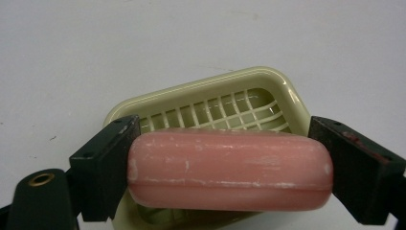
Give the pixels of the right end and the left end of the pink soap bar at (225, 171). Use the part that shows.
(333, 175) and (127, 167)
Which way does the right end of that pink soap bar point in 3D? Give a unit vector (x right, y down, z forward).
(1.00, 0.04, 0.00)
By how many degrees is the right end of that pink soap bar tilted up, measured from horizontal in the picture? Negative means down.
-2
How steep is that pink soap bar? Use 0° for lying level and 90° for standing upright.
1 degree
